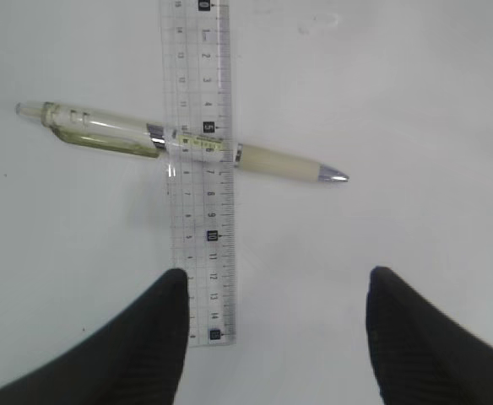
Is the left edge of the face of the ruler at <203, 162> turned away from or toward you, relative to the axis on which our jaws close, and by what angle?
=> Toward by 5 degrees.
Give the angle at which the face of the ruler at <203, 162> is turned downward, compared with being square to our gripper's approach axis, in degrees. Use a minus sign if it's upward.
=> -10
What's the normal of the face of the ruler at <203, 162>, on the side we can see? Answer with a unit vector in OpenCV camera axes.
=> x=0.01, y=0.22, z=-0.98
